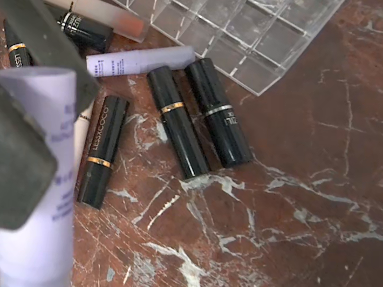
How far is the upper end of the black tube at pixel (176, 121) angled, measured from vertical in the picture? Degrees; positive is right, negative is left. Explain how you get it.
Ends: upper (155, 69); lower (198, 175)
Result: -22
